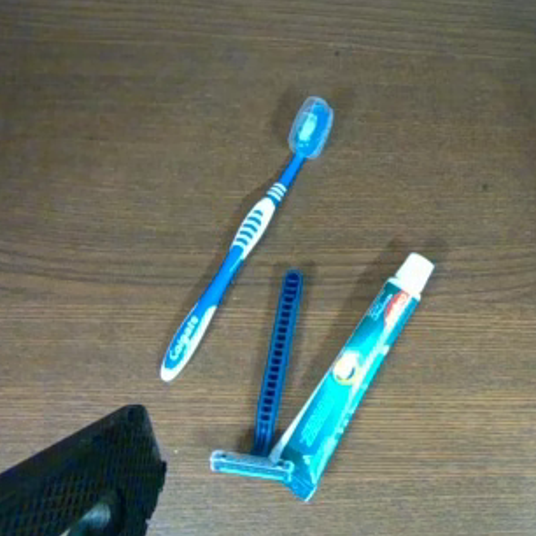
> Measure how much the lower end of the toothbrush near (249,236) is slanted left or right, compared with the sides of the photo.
Left by 31 degrees
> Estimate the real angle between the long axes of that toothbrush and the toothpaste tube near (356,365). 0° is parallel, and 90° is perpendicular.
6 degrees
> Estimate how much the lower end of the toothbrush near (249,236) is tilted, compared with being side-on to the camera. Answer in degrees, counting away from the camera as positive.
-7
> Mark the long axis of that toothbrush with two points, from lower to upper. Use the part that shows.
(162,379) and (330,104)
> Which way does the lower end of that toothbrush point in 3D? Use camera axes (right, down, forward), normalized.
(-0.49, 0.87, -0.08)
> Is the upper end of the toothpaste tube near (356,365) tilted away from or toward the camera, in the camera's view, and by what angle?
Toward by 5 degrees
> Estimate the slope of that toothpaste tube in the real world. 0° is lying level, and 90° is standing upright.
5 degrees
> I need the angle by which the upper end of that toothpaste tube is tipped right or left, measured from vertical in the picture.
Right by 31 degrees
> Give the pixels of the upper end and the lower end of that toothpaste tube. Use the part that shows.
(421,256) and (283,487)
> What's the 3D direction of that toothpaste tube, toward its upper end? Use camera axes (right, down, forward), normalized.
(0.53, -0.85, -0.01)
